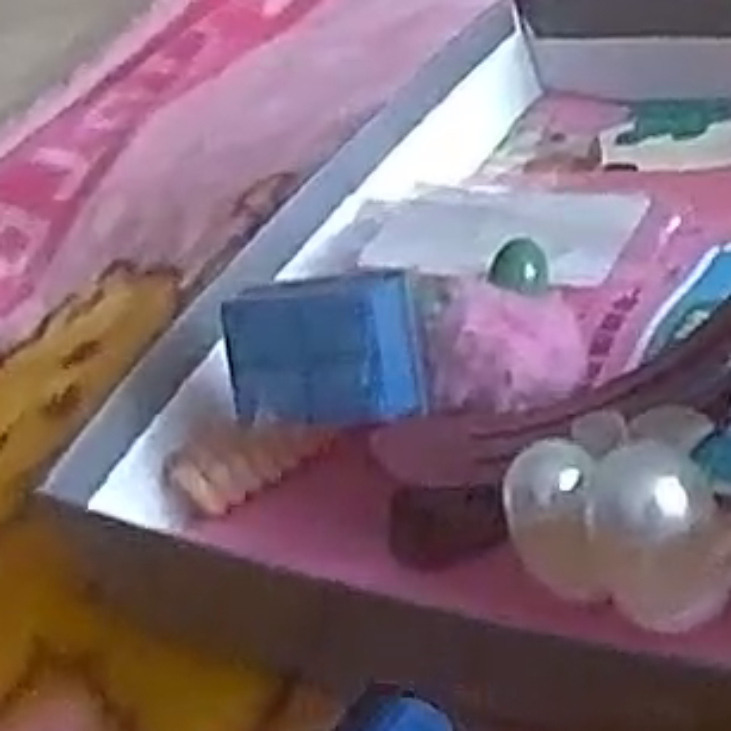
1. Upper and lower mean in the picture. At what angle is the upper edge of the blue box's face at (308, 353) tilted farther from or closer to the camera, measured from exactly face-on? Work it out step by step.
Normal (right, down, forward): (-0.55, 0.06, -0.83)
Result: 4 degrees closer.
